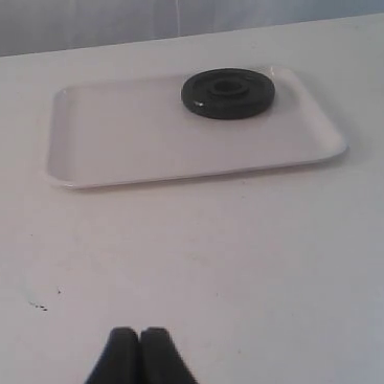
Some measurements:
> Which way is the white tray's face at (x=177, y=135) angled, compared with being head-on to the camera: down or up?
up
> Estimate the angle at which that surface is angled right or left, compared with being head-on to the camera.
4° left
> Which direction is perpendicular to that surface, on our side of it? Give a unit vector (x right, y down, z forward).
x=-0.01, y=-0.80, z=-0.60
